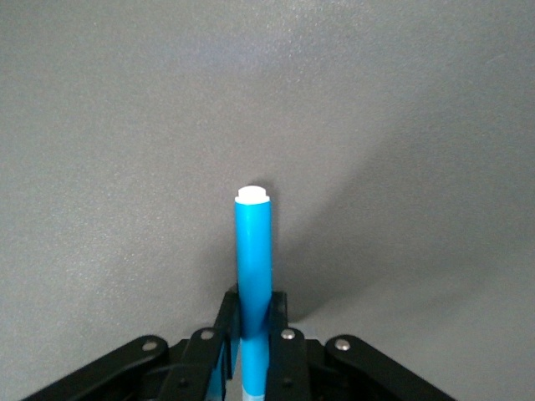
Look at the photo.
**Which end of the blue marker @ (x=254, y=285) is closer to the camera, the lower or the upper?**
the upper end

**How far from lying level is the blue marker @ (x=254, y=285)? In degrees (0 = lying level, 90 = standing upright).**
5°

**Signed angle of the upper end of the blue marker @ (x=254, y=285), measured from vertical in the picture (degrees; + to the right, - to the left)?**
0

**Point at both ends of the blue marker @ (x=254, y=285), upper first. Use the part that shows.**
(x=253, y=185) and (x=254, y=400)

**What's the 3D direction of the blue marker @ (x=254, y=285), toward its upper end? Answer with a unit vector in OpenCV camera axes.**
x=0.01, y=-0.97, z=-0.23

